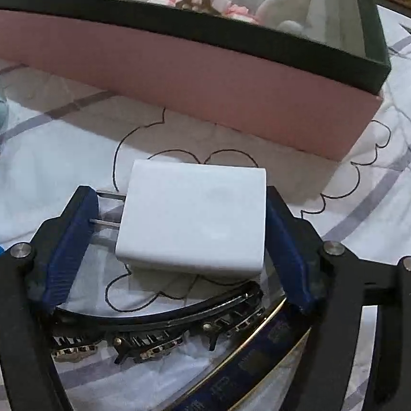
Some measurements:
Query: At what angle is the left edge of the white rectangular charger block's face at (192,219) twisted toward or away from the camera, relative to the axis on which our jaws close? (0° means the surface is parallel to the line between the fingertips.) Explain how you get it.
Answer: Normal (right, down, forward): x=0.03, y=-0.35, z=-0.94
Line between the fingertips: x=0.99, y=-0.01, z=0.11
Result: Away by 4°
